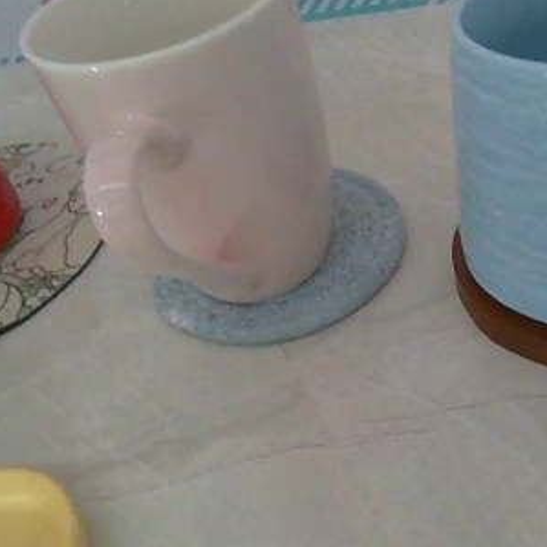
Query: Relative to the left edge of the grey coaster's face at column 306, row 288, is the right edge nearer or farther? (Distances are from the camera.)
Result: Nearer
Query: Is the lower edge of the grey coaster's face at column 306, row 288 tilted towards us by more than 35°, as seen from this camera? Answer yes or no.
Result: Yes
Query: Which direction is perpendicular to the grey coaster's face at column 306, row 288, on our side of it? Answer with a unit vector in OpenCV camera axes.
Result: [-0.30, -0.73, -0.61]
